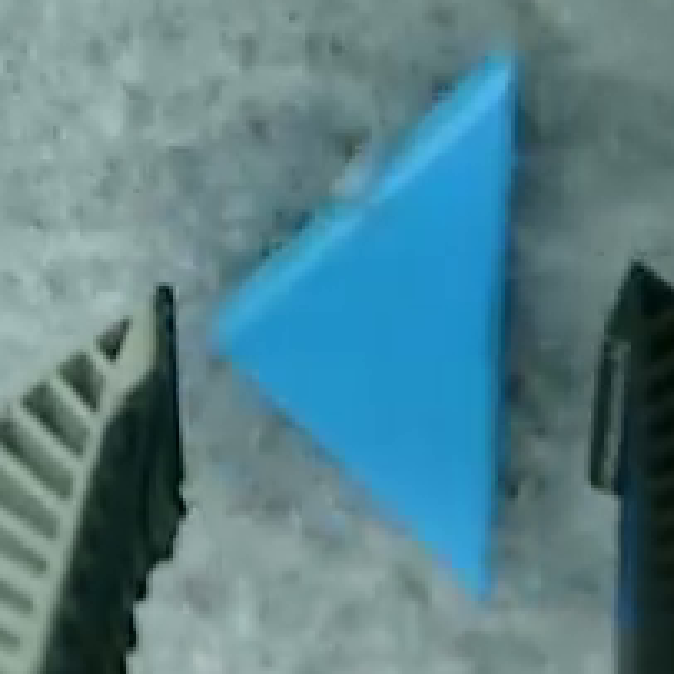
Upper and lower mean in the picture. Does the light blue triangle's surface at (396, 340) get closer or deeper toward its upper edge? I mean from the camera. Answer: Closer.
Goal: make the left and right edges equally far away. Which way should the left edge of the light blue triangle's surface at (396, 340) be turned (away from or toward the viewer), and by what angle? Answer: Turn it 5° away from the viewer.
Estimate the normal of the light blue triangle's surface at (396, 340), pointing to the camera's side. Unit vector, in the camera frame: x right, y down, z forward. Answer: x=0.04, y=0.41, z=-0.91
